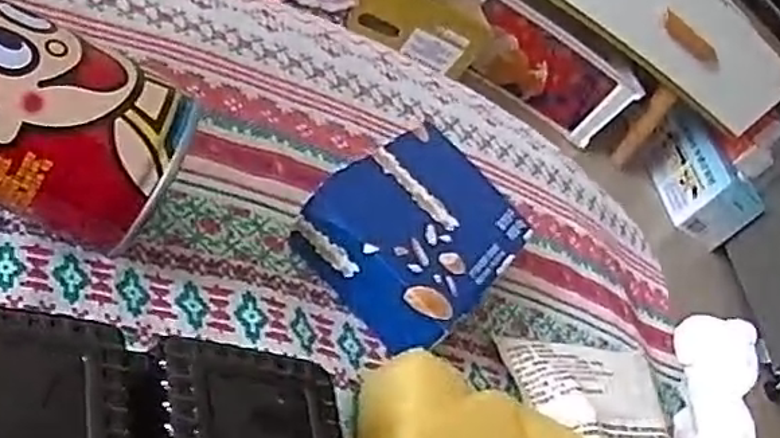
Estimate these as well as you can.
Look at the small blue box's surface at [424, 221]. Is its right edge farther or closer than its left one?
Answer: farther
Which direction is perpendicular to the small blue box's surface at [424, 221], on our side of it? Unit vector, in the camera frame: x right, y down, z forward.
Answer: [0.56, -0.60, -0.57]
